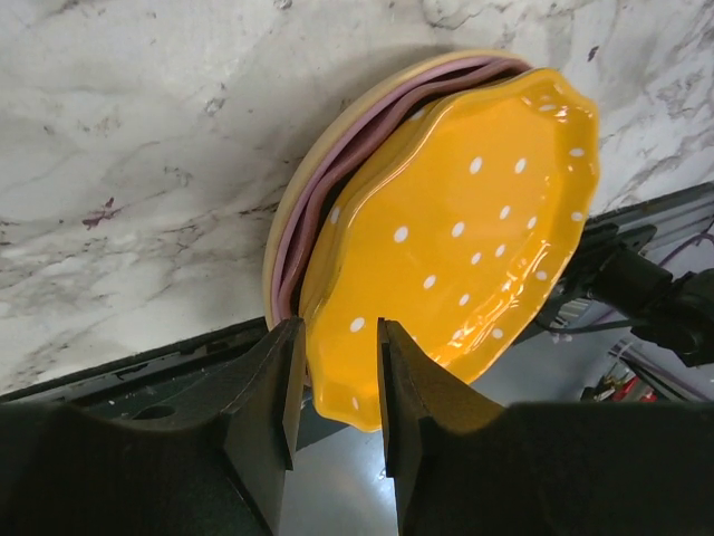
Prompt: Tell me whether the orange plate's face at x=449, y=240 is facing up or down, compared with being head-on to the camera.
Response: Down

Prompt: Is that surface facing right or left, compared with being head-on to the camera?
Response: Right

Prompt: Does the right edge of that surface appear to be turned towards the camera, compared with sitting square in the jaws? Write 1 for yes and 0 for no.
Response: 0

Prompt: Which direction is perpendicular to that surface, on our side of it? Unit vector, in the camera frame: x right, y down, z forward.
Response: (0.57, 0.52, -0.64)

